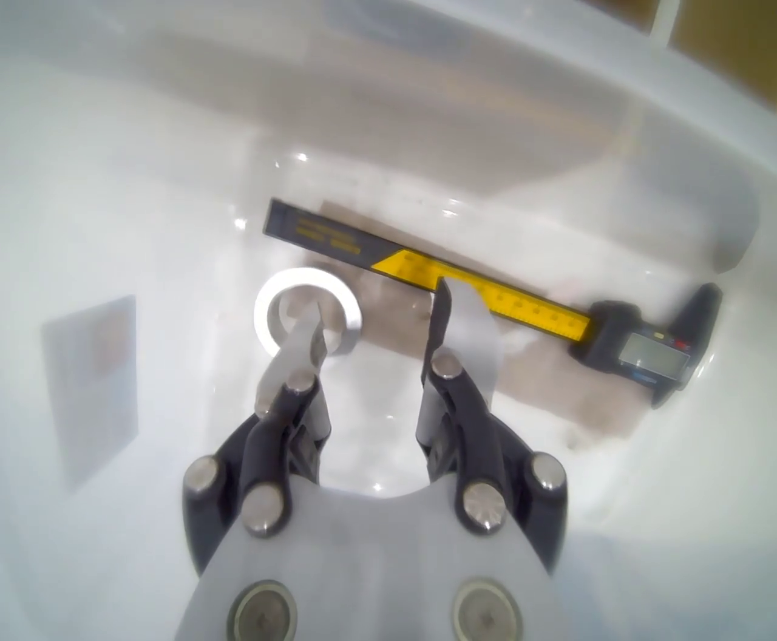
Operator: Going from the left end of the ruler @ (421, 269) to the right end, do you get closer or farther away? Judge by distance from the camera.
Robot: farther away
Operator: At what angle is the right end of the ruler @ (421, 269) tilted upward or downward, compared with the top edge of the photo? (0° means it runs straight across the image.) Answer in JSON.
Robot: {"direction": "down", "degrees": 19}
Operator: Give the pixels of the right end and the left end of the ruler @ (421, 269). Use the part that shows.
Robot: (586, 327) and (266, 216)
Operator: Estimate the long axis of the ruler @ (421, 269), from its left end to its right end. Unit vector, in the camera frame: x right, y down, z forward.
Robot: (0.95, 0.31, 0.11)
